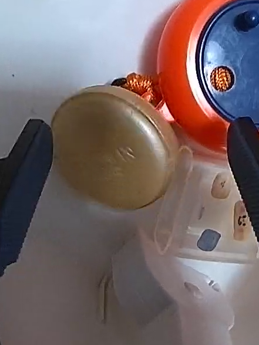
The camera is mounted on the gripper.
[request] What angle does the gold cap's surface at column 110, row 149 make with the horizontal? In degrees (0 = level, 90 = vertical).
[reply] 24 deg
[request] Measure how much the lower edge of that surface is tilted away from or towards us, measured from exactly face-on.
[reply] 20 deg away from us
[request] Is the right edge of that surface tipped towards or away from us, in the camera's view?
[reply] Towards us
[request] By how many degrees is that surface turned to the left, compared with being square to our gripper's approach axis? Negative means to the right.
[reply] 15
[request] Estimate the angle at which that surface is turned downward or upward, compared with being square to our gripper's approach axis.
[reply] 14 deg upward
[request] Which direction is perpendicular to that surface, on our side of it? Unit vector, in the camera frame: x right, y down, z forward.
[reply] x=-0.27, y=0.38, z=-0.88
